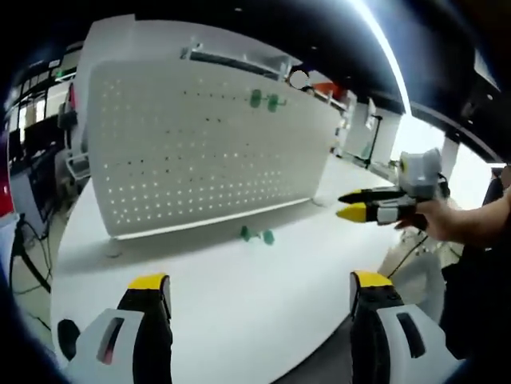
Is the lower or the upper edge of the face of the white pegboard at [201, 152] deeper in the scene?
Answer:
the lower edge
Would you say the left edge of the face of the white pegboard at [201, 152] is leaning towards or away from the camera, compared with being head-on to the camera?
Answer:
towards the camera
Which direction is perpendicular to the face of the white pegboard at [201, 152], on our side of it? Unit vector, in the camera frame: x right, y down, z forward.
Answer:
(0.55, 0.46, -0.70)
